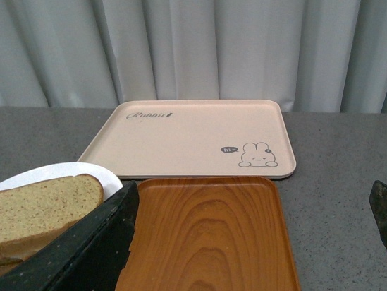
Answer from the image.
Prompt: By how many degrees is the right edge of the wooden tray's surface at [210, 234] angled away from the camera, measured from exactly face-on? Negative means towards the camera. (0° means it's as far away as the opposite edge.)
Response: -4

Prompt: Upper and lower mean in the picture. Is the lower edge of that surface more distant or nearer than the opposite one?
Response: Nearer.

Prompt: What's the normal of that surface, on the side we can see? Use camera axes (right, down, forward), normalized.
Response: x=-0.08, y=-0.81, z=-0.58

